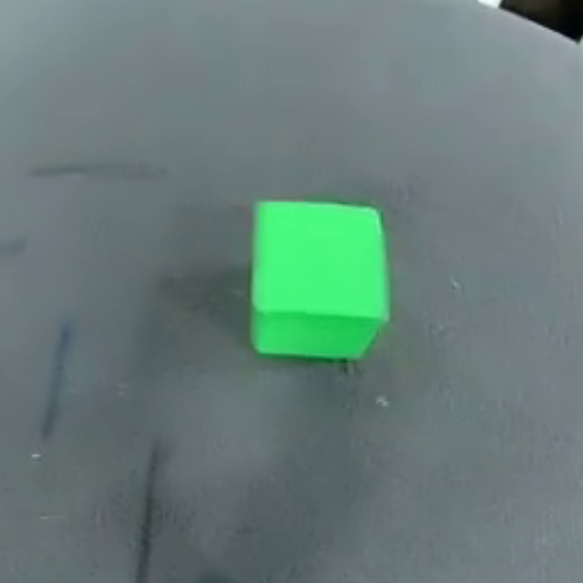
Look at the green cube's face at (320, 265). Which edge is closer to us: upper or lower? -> Lower
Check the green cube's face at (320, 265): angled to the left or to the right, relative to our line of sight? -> Right
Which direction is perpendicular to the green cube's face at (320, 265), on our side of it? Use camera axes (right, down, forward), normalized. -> [0.08, -0.40, -0.91]
